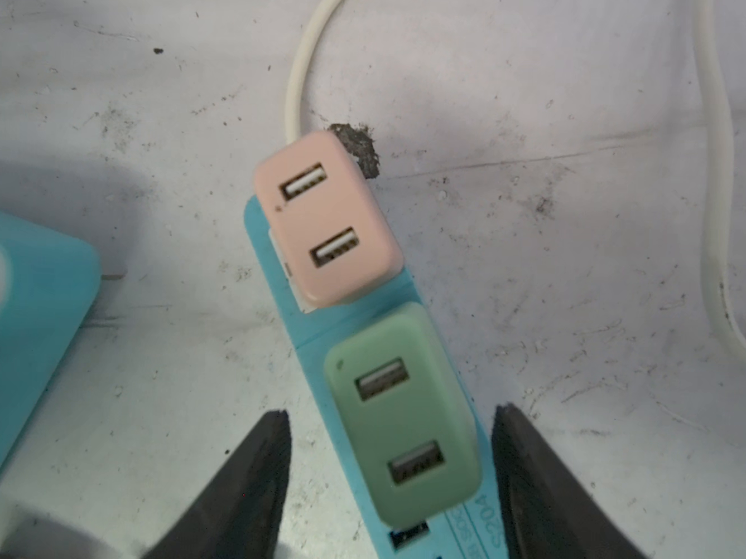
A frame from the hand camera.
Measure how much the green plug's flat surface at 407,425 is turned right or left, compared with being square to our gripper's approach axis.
Left by 12°.
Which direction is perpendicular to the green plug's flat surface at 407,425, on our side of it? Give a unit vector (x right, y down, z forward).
x=-0.19, y=0.02, z=-0.98
